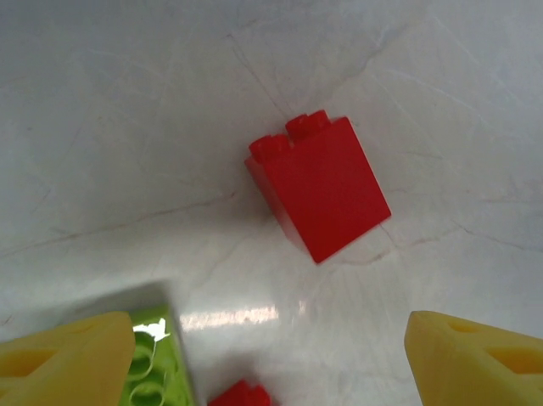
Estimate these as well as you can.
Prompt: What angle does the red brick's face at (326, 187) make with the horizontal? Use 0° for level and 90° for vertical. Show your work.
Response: Normal (right, down, forward): x=0.22, y=0.16, z=-0.96
Up: x=0.26, y=0.17, z=-0.95
Result: 2°.

